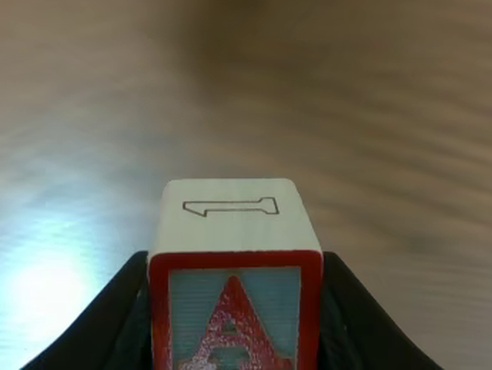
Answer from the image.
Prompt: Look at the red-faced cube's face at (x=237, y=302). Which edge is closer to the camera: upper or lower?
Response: Upper

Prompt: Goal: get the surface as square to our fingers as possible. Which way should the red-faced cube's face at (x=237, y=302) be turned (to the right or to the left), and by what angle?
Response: Turn it 5 degrees left

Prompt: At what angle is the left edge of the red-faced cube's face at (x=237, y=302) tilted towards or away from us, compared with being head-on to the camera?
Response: 6 degrees towards

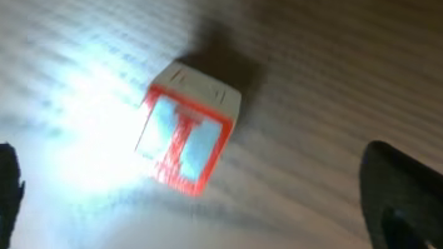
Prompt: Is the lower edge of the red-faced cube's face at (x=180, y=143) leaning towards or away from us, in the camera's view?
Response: Away

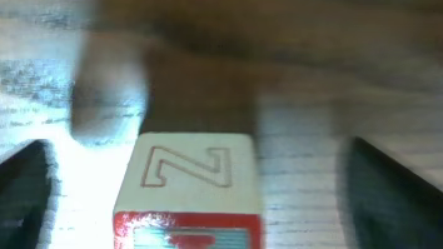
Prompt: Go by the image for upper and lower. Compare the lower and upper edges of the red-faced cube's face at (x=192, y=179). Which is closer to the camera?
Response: Lower

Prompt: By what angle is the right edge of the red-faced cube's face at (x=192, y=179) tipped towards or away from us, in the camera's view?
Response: 5 degrees towards

